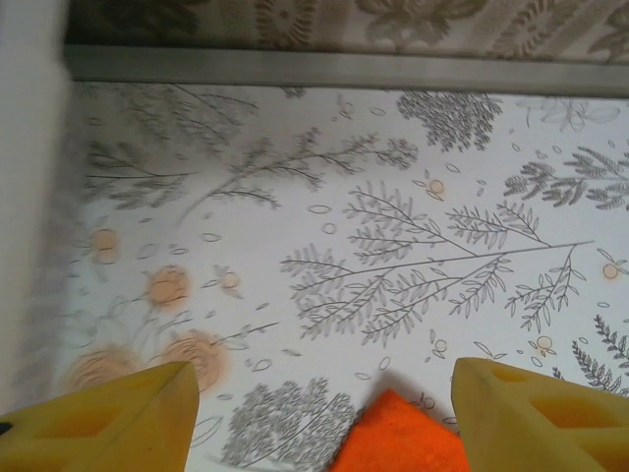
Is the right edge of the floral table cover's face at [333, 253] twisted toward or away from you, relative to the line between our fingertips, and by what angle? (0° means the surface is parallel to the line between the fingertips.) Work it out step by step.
Normal (right, down, forward): (0.09, -0.15, -0.99)
Line between the fingertips: (1.00, -0.02, -0.02)
Result: away from me by 6°

